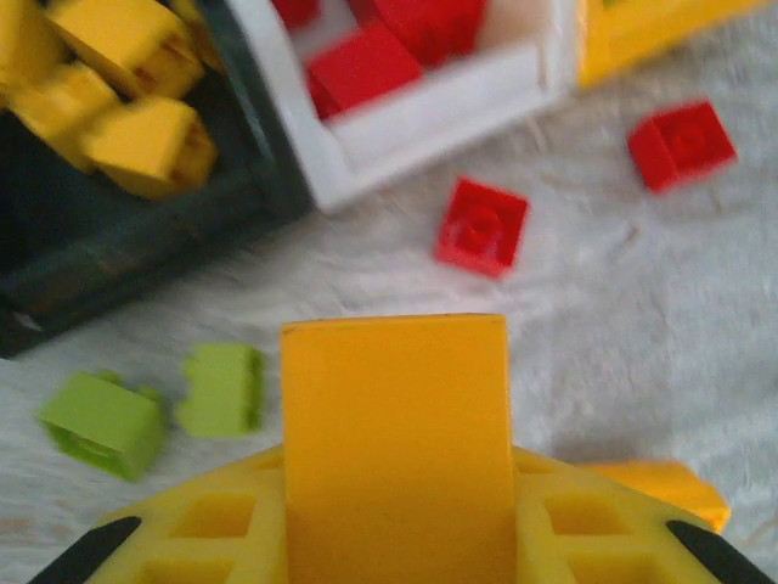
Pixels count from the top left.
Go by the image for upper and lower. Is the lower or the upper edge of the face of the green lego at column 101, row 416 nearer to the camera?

lower

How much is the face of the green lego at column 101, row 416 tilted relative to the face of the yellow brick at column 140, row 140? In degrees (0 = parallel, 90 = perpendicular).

31°

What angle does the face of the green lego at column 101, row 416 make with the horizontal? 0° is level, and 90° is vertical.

28°

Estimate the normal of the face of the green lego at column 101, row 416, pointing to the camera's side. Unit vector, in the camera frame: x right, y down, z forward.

(0.23, -0.62, -0.75)

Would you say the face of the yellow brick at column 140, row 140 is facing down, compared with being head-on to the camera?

no

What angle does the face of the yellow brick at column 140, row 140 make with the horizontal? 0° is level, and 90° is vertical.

3°

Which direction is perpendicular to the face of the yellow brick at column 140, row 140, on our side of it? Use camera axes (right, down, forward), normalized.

(0.03, -0.18, -0.98)

